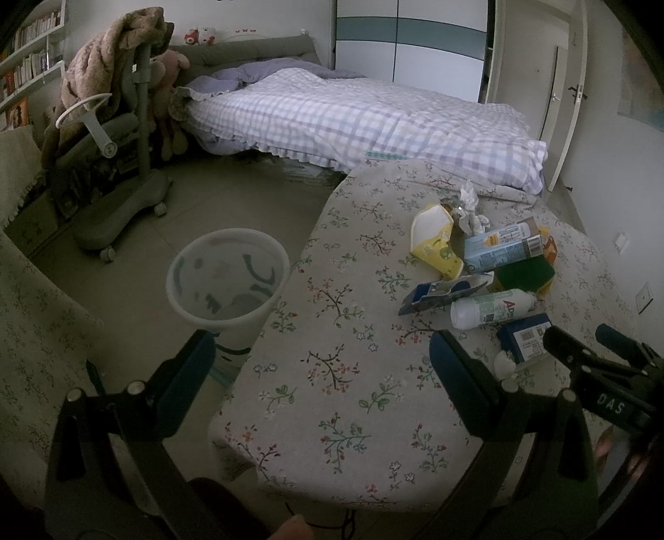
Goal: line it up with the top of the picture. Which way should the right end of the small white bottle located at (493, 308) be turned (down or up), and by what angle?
Turn it down by 11 degrees.
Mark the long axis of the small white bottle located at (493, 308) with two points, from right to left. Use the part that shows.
(535, 299) and (450, 316)
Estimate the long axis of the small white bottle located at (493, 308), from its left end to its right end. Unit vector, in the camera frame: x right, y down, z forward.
(0.98, -0.11, -0.17)
